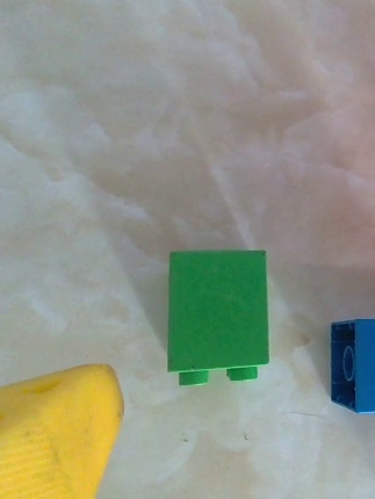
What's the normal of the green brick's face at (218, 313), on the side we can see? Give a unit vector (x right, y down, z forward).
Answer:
[-0.04, -0.18, -0.98]
